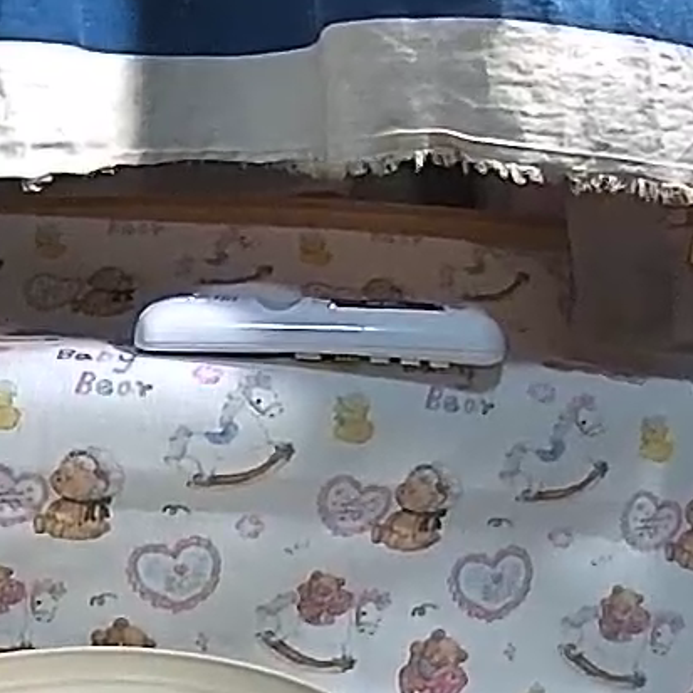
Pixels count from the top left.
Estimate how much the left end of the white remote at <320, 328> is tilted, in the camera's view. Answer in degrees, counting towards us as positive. 1
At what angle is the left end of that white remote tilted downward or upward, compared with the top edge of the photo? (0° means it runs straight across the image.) Up by 3°.
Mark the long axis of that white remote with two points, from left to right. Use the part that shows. <135, 321> and <504, 342>
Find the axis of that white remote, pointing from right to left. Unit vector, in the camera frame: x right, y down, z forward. x=-1.00, y=-0.05, z=-0.03
